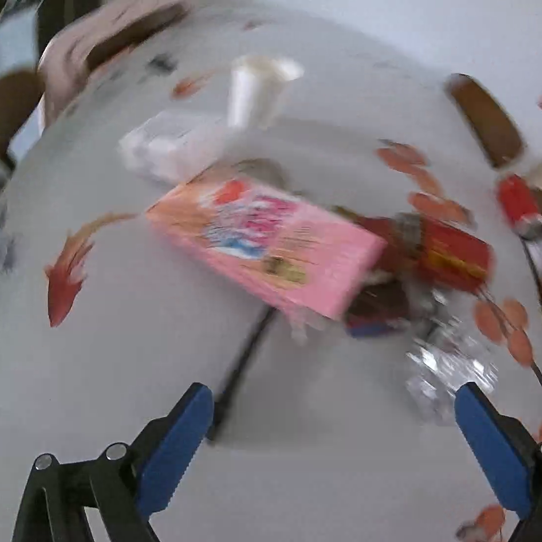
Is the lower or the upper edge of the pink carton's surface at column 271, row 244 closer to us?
the lower edge
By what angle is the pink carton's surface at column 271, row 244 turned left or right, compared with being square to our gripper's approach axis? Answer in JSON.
{"direction": "right", "degrees": 12}
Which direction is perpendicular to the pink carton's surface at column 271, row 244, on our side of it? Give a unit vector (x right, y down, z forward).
x=-0.02, y=-0.55, z=-0.84
